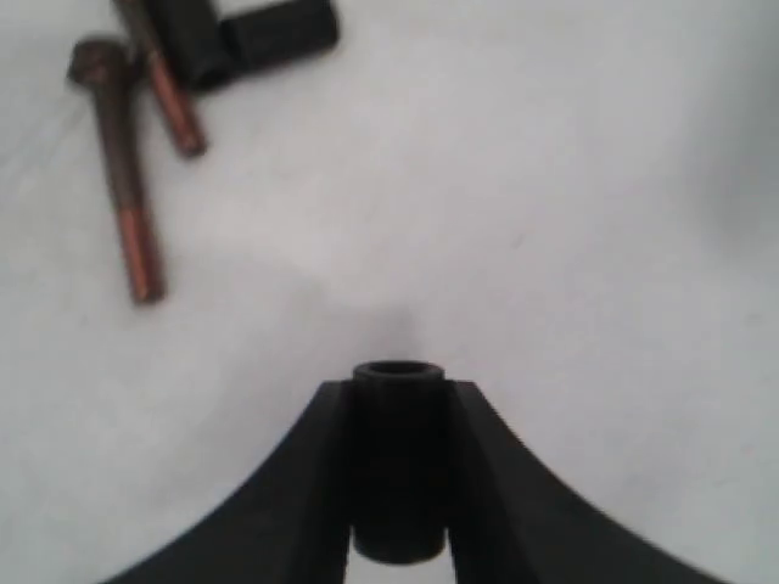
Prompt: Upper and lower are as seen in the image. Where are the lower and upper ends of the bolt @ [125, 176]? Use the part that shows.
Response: [149, 303] and [99, 37]

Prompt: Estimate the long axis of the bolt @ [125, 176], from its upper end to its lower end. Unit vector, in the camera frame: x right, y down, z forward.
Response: [0.19, 0.98, 0.02]

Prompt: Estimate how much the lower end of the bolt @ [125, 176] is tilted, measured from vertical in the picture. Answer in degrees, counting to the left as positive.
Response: -11

